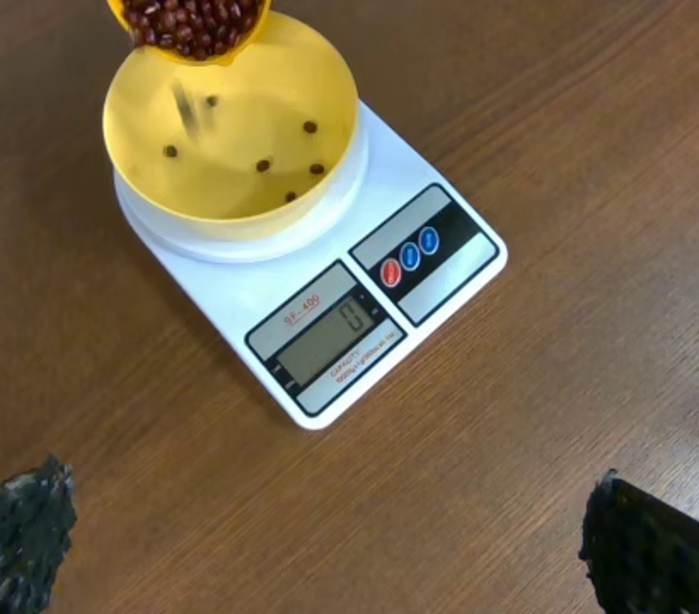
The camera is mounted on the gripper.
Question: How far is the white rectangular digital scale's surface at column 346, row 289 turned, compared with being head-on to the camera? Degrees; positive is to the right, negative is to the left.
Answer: 5

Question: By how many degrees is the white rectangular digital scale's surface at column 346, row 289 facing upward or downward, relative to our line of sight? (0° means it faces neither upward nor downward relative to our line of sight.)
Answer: upward by 16 degrees

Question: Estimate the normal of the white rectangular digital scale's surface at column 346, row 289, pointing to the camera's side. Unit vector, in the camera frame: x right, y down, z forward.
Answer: x=0.10, y=-0.24, z=-0.96

